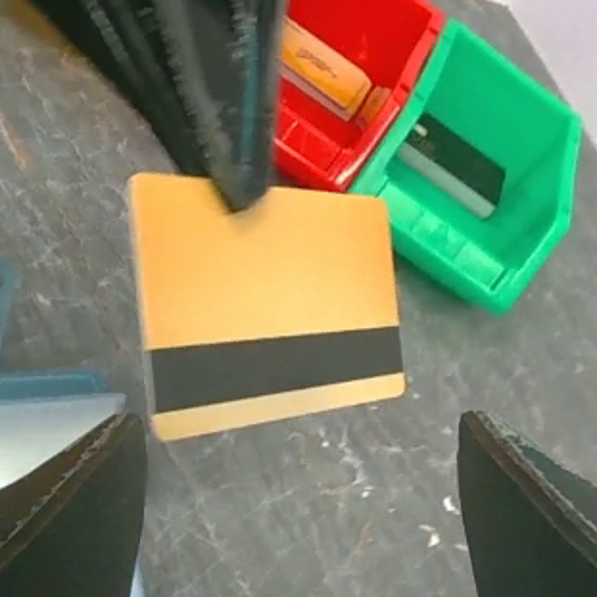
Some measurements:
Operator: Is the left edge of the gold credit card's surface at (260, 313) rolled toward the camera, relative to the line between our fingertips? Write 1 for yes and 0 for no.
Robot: 1
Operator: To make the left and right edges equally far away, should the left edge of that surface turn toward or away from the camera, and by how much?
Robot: Turn it away from the camera by 43 degrees.
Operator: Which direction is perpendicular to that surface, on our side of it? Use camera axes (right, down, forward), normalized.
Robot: (0.71, -0.09, -0.70)
